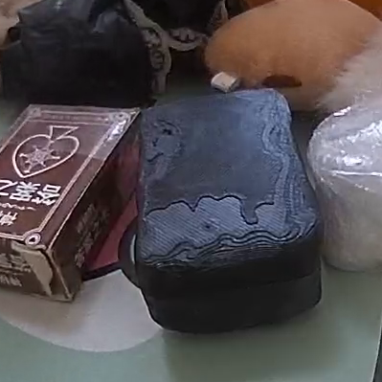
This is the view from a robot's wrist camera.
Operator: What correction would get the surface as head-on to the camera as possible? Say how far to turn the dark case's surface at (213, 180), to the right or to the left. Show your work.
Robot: Normal (right, down, forward): [-0.18, -0.68, -0.71]
Result: Turn it 12° to the right.
